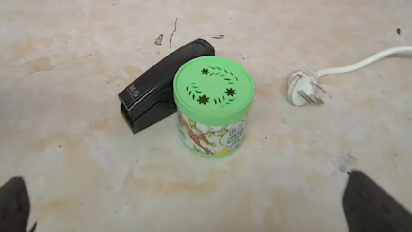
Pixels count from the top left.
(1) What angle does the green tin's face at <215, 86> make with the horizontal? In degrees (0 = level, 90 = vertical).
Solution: 1°
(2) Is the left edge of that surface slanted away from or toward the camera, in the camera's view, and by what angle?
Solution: 3° toward the camera
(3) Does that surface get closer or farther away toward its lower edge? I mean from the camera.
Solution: Closer
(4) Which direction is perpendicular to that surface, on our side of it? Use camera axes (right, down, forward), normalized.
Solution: (0.02, -0.64, -0.77)
